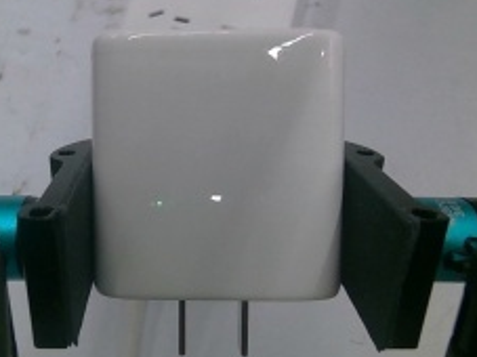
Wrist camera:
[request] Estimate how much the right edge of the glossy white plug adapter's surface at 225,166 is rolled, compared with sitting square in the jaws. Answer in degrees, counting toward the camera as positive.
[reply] 3
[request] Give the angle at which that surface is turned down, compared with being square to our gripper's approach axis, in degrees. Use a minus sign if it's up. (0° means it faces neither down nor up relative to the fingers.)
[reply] -12
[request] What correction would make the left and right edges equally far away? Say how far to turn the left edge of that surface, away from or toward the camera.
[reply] Turn it 4° away from the camera.
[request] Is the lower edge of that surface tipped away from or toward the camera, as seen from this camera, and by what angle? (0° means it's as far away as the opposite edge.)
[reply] 6° away from the camera.
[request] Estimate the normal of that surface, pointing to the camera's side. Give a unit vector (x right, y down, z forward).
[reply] x=0.09, y=0.14, z=-0.99
